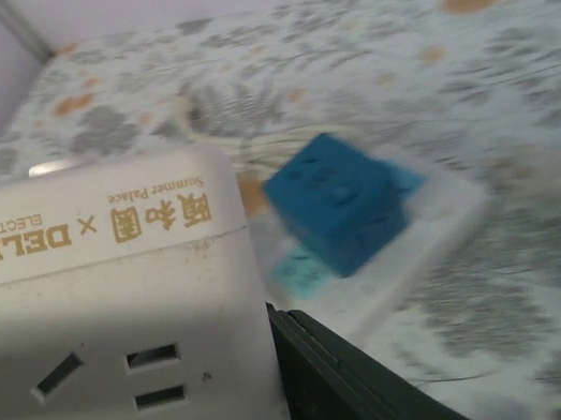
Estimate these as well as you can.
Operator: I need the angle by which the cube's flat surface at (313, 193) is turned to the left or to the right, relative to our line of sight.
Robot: 18 degrees to the left
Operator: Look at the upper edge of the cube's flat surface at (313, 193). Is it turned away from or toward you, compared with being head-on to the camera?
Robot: away from me
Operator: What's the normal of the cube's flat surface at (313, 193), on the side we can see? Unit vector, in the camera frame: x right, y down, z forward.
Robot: (-0.30, -0.51, -0.81)
